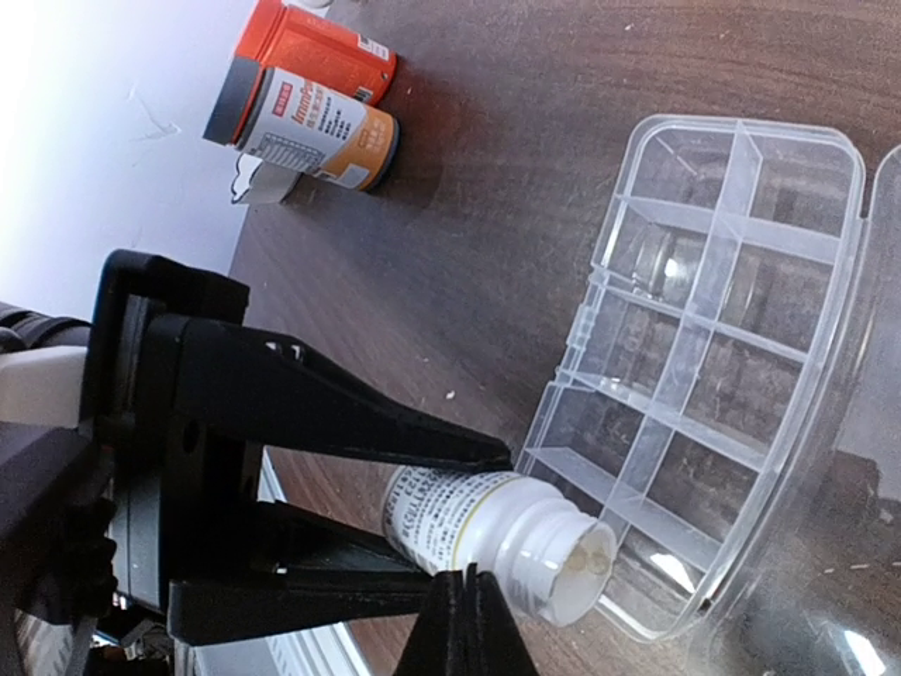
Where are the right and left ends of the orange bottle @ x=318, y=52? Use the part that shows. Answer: x=391, y=80 and x=244, y=28
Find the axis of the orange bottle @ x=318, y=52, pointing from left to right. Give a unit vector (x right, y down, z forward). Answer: [0.79, 0.10, 0.60]
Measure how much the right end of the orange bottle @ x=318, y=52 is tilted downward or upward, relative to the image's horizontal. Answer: 19° downward
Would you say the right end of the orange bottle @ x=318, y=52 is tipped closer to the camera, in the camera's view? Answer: no
